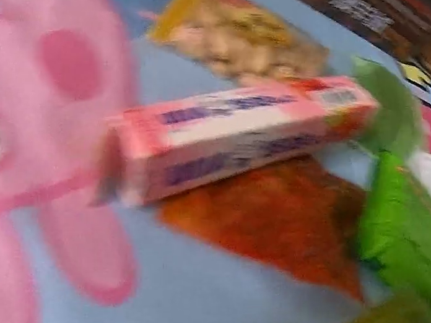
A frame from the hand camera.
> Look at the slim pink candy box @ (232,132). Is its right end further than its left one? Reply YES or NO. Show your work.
Ends: right (376,99); left (94,177)
Axis, left to right (right, down, forward): (0.82, -0.24, 0.52)
Result: YES
